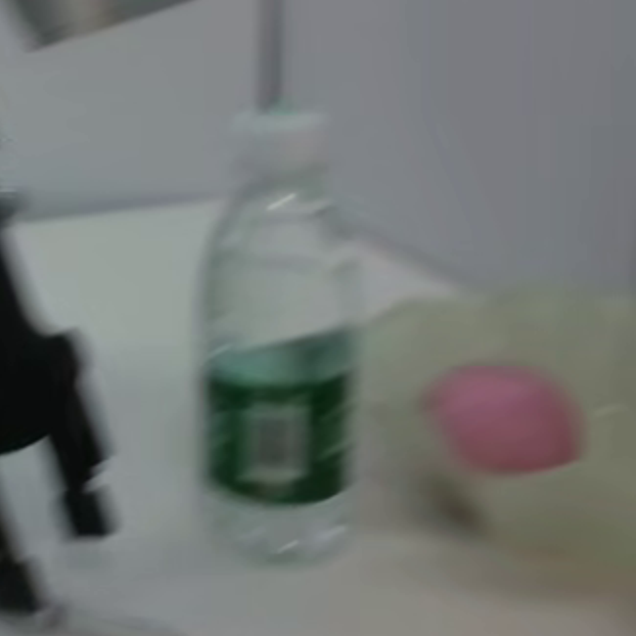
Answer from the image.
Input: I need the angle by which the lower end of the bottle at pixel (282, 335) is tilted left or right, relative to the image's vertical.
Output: Left by 1 degree.
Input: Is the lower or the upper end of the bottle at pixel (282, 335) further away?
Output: Lower.
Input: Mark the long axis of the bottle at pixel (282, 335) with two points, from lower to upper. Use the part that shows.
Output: (279, 561) and (285, 110)
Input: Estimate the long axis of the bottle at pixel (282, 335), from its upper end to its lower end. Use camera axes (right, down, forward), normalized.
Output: x=-0.02, y=0.96, z=0.27
